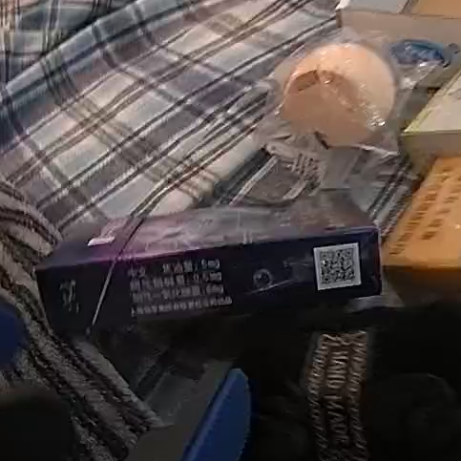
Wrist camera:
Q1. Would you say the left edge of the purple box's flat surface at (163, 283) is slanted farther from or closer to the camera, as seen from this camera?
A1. farther

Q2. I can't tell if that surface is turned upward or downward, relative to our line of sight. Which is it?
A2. down

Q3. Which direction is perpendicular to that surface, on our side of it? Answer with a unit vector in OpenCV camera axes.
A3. x=-0.16, y=0.10, z=-0.98

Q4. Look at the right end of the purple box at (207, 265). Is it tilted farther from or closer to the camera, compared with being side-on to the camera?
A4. closer

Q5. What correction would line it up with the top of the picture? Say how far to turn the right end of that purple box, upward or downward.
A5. turn it down by 6 deg

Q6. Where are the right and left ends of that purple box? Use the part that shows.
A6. (380, 247) and (37, 282)

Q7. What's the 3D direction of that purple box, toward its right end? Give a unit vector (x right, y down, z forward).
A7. x=0.98, y=-0.10, z=-0.16

